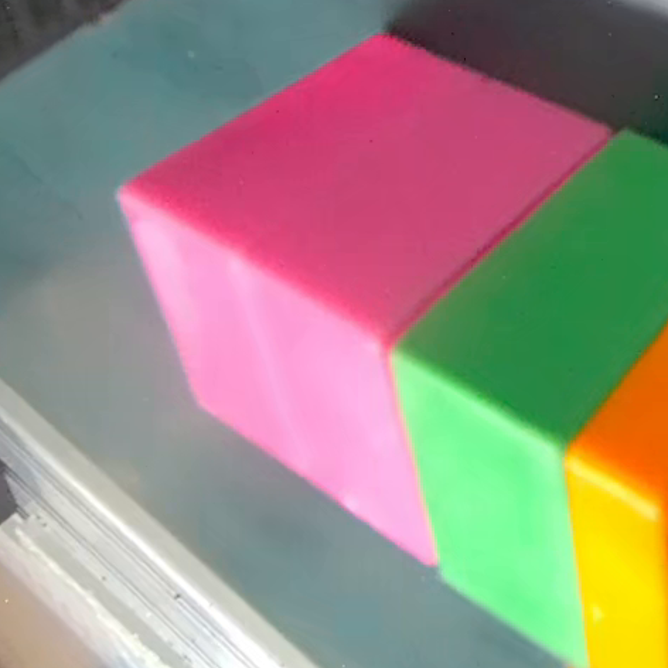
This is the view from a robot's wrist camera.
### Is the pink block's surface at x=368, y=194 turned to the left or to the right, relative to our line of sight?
Left

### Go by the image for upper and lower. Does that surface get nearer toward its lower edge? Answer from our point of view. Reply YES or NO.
YES

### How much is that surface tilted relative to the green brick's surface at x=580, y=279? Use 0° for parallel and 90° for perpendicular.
2 deg

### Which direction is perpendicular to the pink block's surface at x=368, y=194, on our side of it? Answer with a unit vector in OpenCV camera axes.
(-0.23, -0.66, -0.72)

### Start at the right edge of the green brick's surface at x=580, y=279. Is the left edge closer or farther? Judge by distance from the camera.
Farther

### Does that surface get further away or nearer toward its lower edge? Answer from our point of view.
Nearer

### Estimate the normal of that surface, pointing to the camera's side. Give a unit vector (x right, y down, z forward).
(-0.24, -0.68, -0.69)

